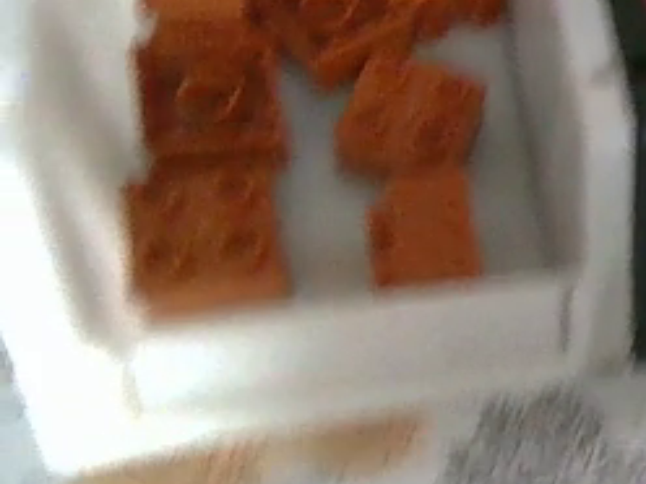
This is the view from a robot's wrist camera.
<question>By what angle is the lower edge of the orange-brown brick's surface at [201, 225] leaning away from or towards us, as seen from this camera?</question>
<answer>21 degrees towards</answer>
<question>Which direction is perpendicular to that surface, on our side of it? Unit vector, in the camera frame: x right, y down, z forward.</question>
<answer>[-0.02, -0.35, -0.94]</answer>
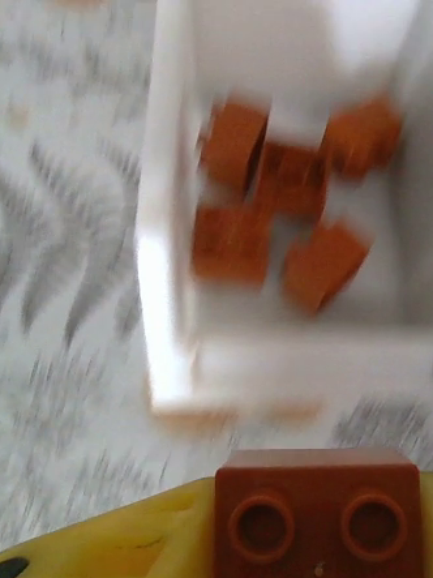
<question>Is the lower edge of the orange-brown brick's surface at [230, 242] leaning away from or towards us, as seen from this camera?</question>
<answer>towards</answer>
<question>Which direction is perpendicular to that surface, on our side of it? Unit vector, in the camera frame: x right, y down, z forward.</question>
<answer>[0.00, -0.37, -0.93]</answer>
